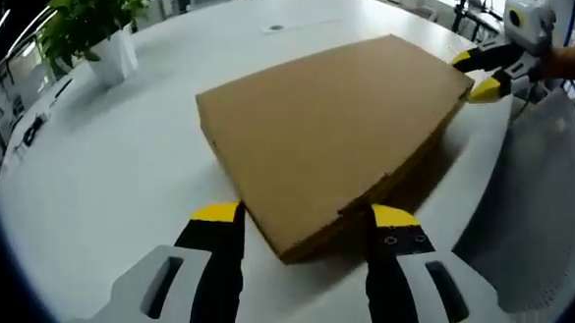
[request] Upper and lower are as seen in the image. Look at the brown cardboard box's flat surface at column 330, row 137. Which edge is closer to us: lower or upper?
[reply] the lower edge
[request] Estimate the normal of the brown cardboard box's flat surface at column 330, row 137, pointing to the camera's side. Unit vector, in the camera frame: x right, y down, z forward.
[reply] x=-0.03, y=-0.55, z=-0.83
